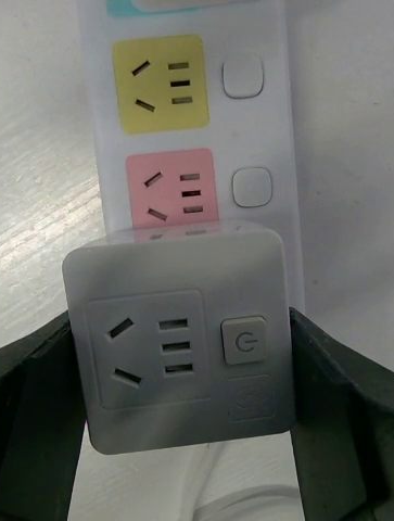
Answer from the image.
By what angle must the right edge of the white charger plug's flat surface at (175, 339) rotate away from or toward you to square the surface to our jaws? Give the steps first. Normal (right, down, forward): x=0.04, y=0.08, z=-1.00
Line between the fingertips: x=1.00, y=0.01, z=-0.04
Result: turn it 4° toward me
